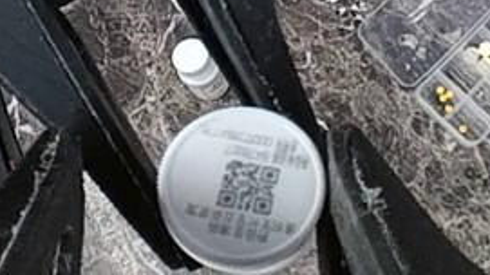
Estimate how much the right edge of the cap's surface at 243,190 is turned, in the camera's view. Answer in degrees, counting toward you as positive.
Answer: 1
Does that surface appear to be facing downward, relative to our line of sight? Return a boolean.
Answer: False
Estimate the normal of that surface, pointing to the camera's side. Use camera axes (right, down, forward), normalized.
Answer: (-0.01, -0.23, -0.97)
